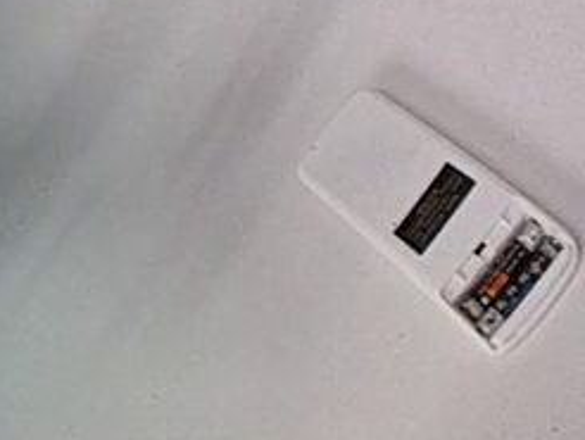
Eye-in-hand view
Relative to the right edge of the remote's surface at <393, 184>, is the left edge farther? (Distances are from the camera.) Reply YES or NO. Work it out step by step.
Normal (right, down, forward): [-0.50, -0.41, -0.76]
Result: YES
